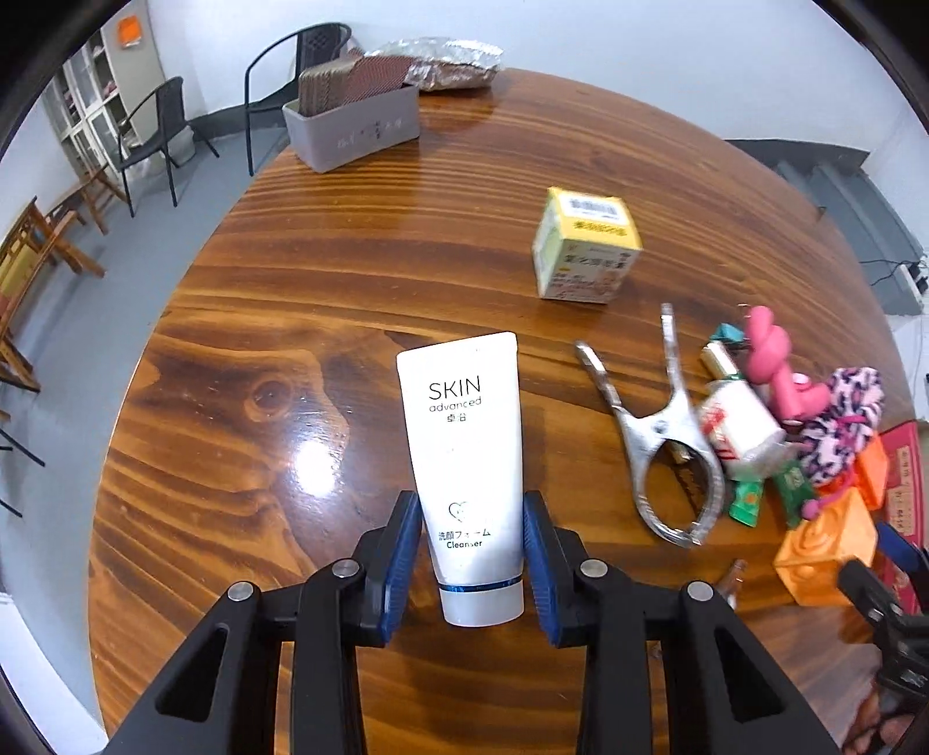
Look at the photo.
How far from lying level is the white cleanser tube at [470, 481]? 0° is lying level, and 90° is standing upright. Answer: 25 degrees
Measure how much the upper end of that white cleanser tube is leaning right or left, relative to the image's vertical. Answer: Left by 4 degrees
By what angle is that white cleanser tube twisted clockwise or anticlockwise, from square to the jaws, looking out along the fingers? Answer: Anticlockwise by 5 degrees
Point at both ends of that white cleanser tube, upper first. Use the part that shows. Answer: [459, 335] and [482, 626]
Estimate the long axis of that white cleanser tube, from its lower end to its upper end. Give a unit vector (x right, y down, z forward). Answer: x=-0.08, y=-1.00, z=0.01
